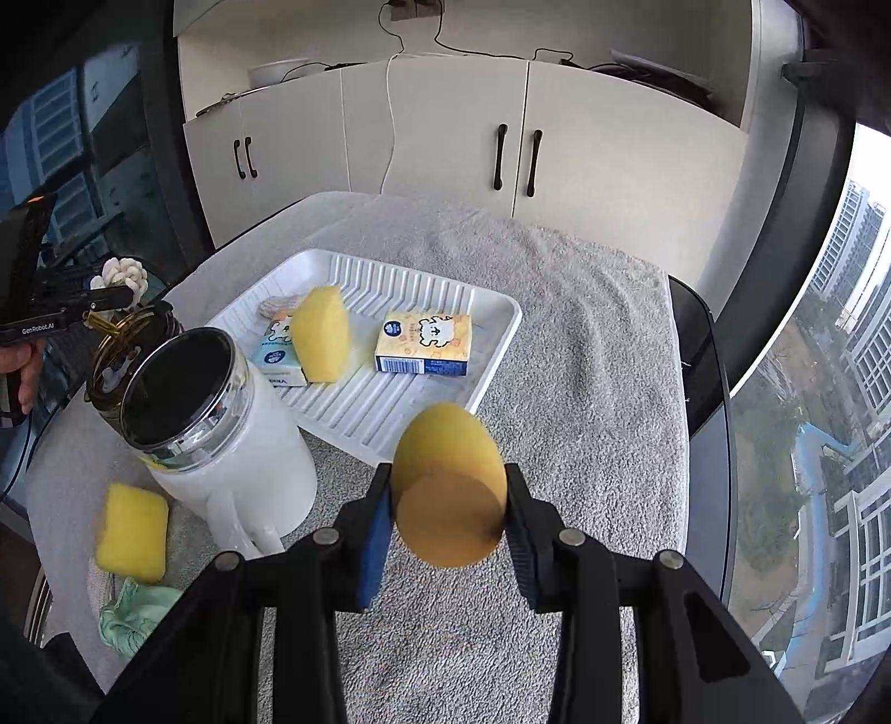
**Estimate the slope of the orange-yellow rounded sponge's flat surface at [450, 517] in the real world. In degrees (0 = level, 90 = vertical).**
53 degrees

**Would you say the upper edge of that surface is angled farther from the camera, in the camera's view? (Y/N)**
N

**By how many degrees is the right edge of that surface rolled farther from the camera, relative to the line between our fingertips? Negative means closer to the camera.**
-4

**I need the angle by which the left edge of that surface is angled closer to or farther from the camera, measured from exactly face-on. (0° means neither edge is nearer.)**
farther from the camera by 4 degrees

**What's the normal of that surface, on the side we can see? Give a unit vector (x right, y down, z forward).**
x=-0.07, y=0.16, z=-0.98

